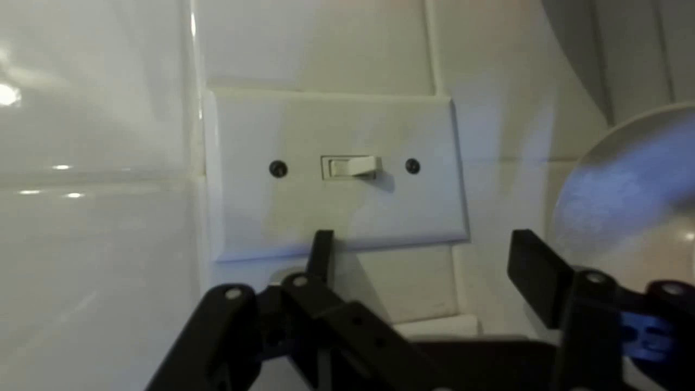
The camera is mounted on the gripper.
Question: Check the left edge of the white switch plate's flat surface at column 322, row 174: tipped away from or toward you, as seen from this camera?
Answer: toward

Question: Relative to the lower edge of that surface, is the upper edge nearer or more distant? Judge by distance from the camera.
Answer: more distant

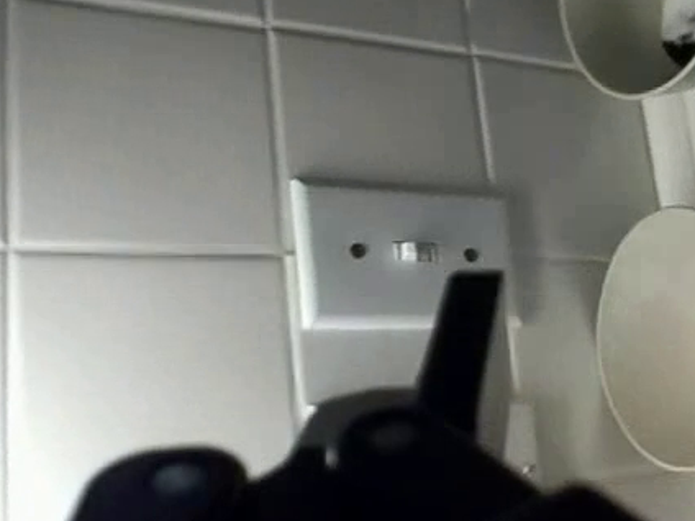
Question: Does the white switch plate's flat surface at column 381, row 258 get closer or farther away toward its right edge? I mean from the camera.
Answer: farther away

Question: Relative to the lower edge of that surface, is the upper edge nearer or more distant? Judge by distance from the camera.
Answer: more distant

